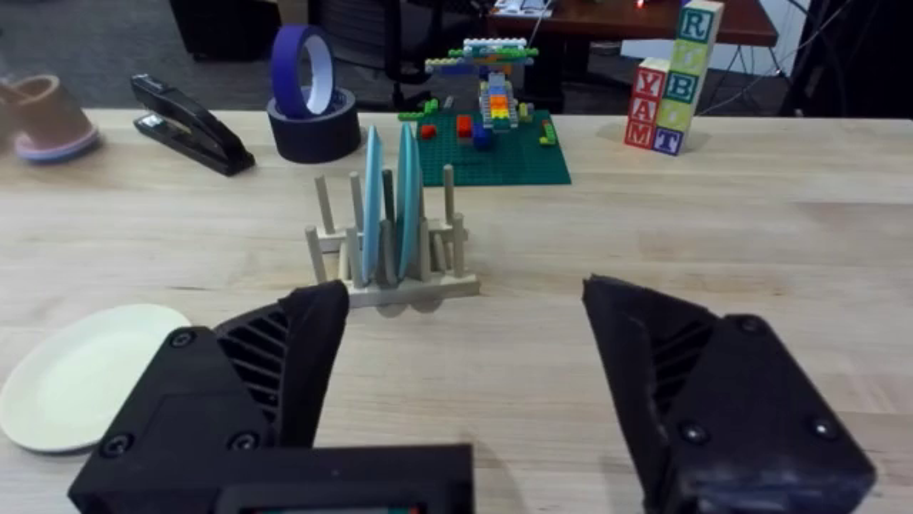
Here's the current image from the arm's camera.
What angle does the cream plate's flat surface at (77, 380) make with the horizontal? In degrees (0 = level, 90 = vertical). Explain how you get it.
Normal (right, down, forward): (0.00, -0.76, -0.65)
Up: (-0.02, -0.75, -0.66)
Result: 1°
